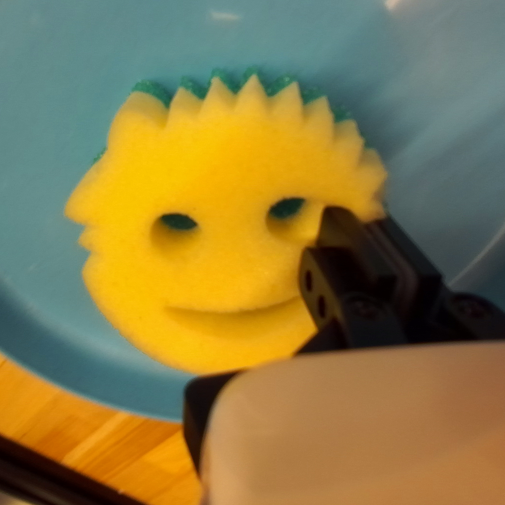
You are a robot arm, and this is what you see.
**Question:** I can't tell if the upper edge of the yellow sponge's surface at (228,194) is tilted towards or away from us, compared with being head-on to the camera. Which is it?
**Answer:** Towards.

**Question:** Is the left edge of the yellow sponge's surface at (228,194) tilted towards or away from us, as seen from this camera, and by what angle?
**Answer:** Towards by 3 degrees.

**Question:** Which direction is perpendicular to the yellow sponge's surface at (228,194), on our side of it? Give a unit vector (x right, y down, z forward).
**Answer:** x=0.09, y=0.49, z=-0.87

